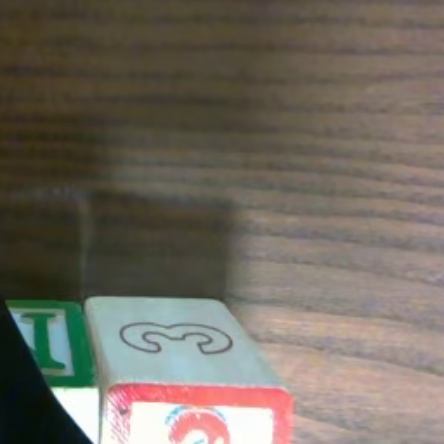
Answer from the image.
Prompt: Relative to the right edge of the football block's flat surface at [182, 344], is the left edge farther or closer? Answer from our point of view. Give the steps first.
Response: Normal (right, down, forward): (0.11, -0.95, -0.31)
Result: closer

